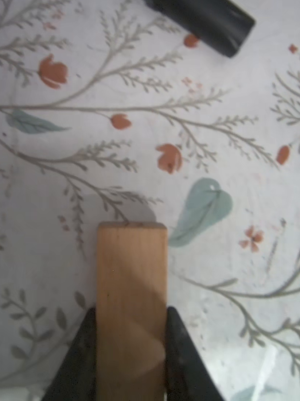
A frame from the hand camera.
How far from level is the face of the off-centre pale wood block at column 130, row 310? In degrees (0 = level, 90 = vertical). 5°.
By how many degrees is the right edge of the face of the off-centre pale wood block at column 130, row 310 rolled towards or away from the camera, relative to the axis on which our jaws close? Away from the camera by 3°.
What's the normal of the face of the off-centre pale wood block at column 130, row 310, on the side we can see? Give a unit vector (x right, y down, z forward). x=0.14, y=0.02, z=-0.99
